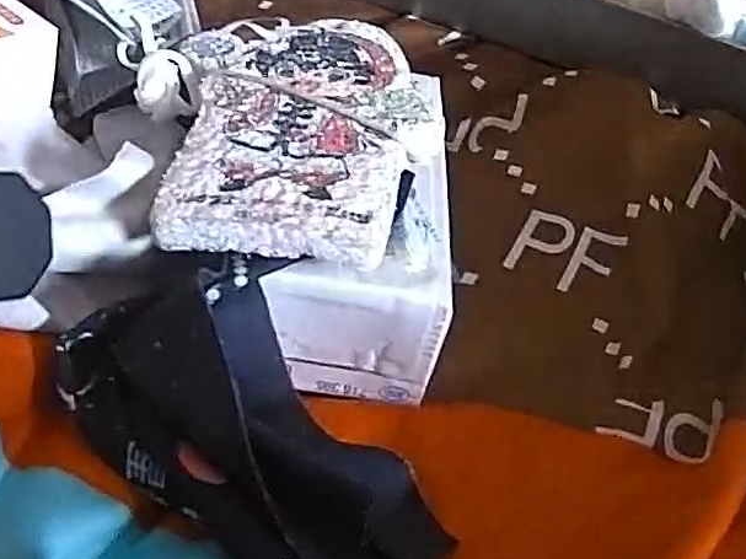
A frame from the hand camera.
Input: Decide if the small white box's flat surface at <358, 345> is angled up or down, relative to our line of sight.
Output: down
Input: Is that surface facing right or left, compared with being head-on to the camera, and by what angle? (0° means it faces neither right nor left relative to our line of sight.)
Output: 0°
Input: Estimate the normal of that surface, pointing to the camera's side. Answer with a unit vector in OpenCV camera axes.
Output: [0.02, 0.56, -0.83]
